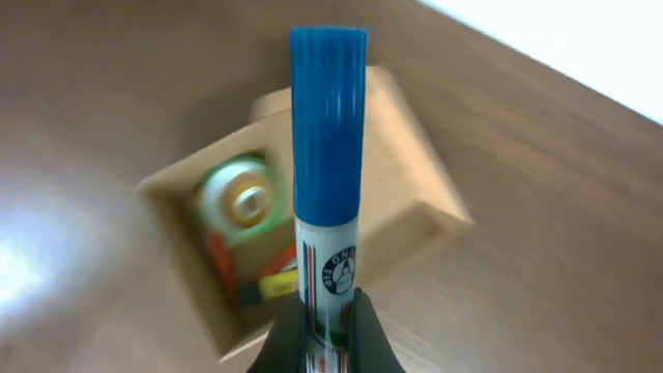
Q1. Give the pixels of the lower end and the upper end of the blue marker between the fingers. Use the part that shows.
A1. <324, 348> and <327, 27>

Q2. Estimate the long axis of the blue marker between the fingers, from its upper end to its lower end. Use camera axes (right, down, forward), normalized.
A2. x=-0.01, y=0.95, z=0.31

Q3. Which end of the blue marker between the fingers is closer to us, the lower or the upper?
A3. upper

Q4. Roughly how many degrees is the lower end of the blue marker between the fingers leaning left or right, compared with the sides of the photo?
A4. 0°

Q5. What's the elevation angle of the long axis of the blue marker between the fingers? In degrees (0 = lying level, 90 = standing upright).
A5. 26°

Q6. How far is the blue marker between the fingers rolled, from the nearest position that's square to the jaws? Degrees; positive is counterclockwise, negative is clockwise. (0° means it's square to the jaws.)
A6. 0

